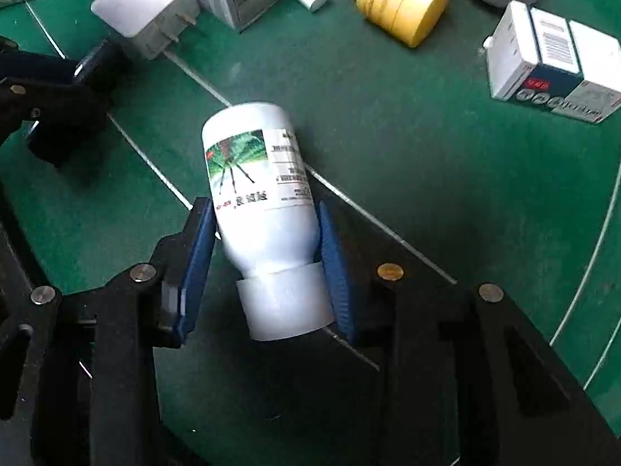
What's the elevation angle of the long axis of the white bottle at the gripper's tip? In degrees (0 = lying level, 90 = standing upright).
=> 3 deg
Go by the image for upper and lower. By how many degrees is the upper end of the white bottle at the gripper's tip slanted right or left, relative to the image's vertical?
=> 11 deg left
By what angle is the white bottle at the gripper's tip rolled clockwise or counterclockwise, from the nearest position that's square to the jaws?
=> 14 deg counterclockwise
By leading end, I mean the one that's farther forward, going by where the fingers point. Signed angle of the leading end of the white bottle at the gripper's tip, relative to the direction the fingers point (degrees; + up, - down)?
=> 52
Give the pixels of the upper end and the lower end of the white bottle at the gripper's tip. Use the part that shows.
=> (244, 102) and (292, 338)
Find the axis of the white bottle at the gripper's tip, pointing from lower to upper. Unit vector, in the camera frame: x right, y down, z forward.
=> (-0.22, -0.97, 0.05)
